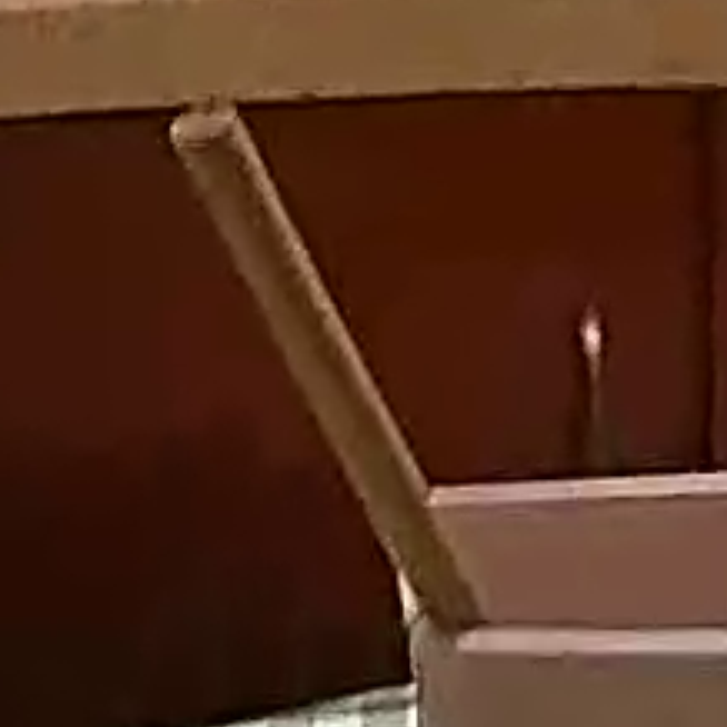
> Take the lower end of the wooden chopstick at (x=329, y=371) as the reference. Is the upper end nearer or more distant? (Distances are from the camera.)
Nearer
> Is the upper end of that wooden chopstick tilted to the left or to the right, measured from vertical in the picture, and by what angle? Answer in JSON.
{"direction": "left", "degrees": 27}
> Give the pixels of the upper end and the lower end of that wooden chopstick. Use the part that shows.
(x=193, y=107) and (x=466, y=634)
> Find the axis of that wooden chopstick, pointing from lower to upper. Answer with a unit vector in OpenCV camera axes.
[-0.39, -0.77, -0.51]
